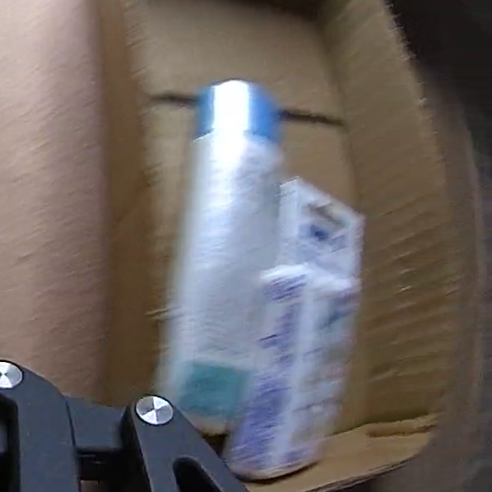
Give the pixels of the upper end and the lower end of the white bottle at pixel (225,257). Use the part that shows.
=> (241,80) and (178,428)
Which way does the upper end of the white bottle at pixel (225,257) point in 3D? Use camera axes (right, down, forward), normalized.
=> x=0.12, y=-0.91, z=0.39
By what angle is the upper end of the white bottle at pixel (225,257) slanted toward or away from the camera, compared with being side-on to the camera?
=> 24° away
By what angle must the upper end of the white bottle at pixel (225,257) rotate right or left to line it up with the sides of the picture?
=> Turn it 10° left
